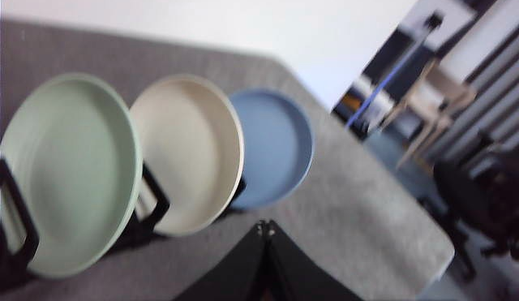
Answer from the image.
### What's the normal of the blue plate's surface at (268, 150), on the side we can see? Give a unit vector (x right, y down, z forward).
(-0.35, -0.28, -0.89)

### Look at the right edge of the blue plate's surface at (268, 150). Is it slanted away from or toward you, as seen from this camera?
toward

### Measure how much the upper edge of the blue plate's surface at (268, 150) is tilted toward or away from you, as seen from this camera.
away by 17°

